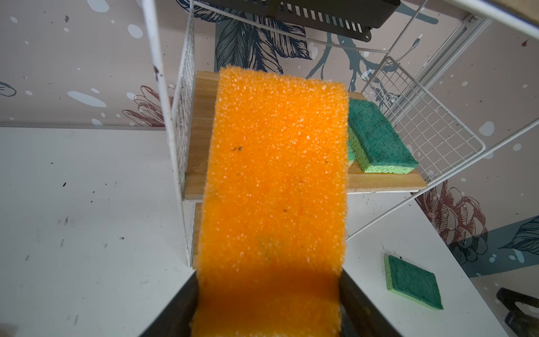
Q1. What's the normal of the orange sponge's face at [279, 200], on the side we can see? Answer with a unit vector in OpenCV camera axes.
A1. (0.12, -0.13, -0.98)

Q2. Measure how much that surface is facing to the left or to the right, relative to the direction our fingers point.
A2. 7° to the right.

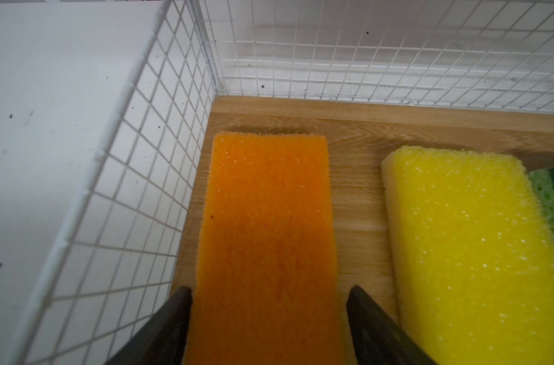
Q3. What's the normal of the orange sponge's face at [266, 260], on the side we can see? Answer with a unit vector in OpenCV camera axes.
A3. (0.04, -0.40, -0.92)

